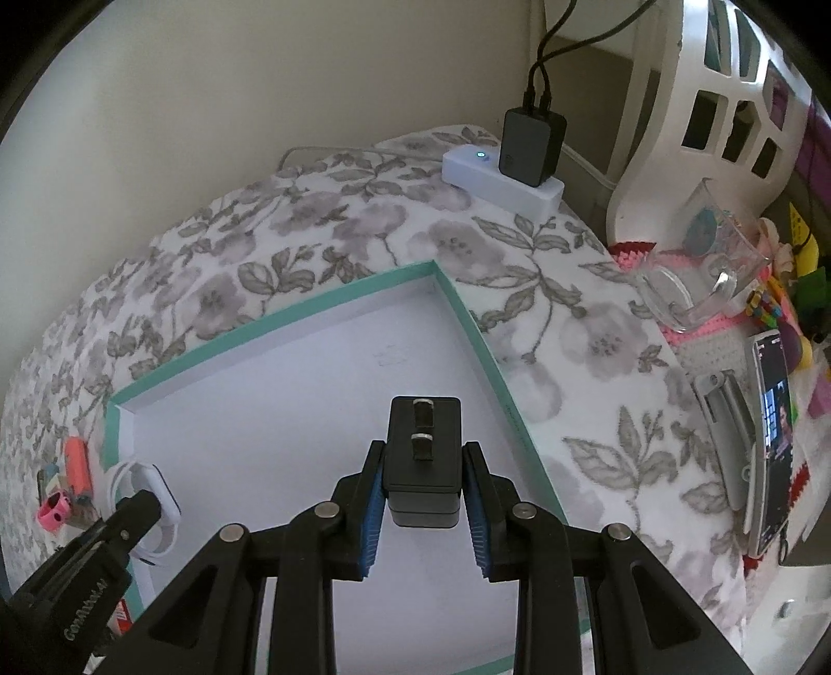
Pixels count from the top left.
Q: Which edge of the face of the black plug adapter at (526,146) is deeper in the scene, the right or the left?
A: left
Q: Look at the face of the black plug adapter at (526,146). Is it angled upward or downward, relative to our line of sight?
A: down
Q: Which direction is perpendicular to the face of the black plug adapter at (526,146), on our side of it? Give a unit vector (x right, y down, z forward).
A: x=-0.61, y=0.69, z=-0.39
